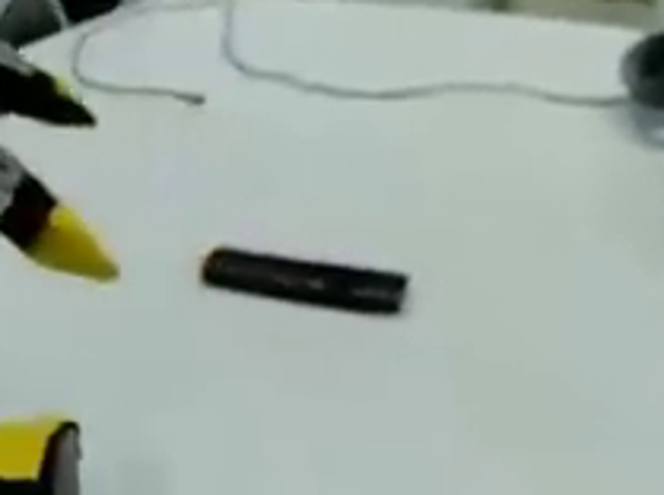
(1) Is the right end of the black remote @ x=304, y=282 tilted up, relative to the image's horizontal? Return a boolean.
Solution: false
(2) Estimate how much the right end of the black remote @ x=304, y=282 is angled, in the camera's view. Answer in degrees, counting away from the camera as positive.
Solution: -17
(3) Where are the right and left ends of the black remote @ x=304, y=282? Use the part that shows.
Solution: x=406, y=296 and x=202, y=264
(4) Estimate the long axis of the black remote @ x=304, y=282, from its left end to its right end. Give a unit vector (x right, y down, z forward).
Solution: (0.96, 0.13, -0.25)
